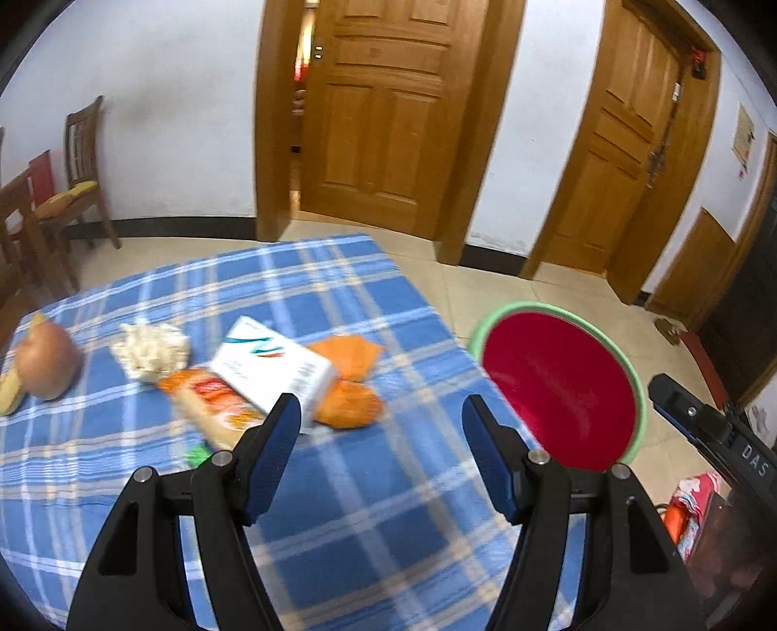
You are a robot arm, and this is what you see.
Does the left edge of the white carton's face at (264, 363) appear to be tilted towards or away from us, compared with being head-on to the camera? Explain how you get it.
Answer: Normal (right, down, forward): (-0.18, -0.54, -0.82)
Result: away
